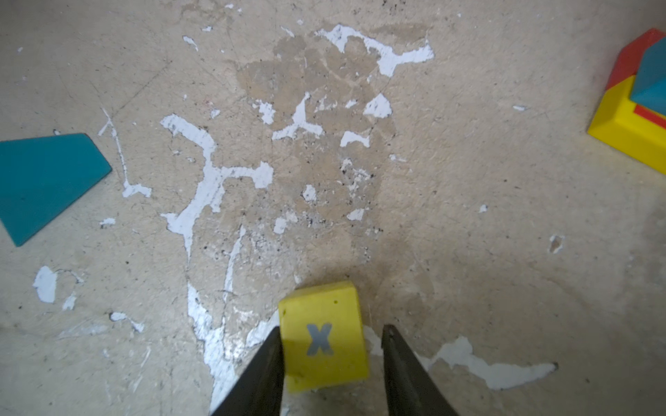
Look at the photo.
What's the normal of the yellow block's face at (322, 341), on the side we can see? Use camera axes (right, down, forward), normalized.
x=0.03, y=-0.12, z=-0.99
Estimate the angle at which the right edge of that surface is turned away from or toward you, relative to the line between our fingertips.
Away by 1 degree
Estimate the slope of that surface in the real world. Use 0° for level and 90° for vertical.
4 degrees
